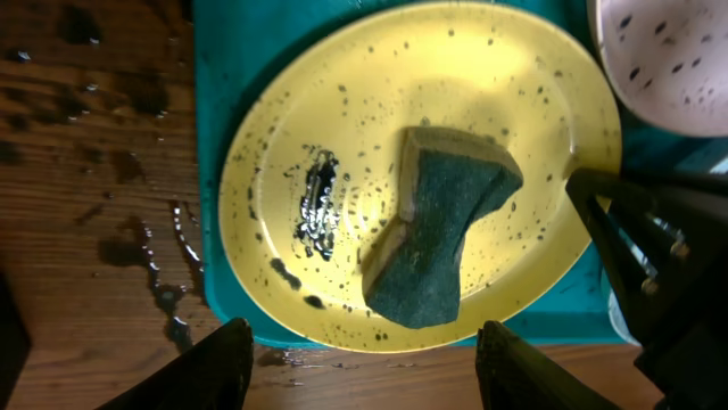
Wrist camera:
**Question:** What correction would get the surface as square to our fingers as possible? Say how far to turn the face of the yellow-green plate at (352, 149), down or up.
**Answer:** Turn it up by 8°.

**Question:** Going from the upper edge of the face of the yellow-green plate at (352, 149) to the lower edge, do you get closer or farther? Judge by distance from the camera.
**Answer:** Farther.

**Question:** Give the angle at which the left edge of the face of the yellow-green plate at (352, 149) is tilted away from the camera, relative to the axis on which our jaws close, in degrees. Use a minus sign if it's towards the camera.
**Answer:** -8

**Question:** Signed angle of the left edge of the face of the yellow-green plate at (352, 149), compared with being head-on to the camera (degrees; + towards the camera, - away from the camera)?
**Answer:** 7

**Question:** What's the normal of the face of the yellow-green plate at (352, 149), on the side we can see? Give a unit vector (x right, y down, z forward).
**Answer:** (0.14, 0.55, -0.82)

